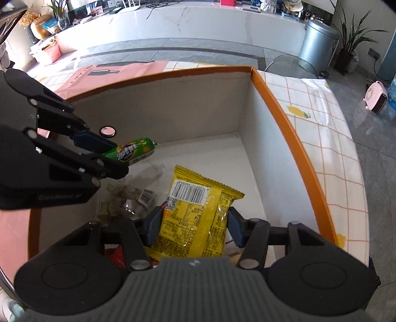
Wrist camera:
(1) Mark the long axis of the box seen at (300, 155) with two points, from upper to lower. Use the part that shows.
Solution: (250, 71) and (331, 247)
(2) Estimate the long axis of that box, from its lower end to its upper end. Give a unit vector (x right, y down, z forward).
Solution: (-0.18, -0.85, 0.49)
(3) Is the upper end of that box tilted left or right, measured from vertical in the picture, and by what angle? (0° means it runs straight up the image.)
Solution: 25 deg left.
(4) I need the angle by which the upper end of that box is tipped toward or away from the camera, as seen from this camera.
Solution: 27 deg away from the camera.
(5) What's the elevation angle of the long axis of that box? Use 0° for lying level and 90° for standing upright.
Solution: 1 deg.
